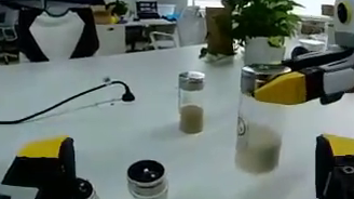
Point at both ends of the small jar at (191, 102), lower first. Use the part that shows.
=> (191, 133) and (191, 71)
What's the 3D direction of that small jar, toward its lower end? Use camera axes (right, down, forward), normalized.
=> [0.01, 0.91, 0.41]
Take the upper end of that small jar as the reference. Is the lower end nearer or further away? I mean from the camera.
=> Further away
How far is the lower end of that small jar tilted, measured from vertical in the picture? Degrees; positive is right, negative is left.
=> -1
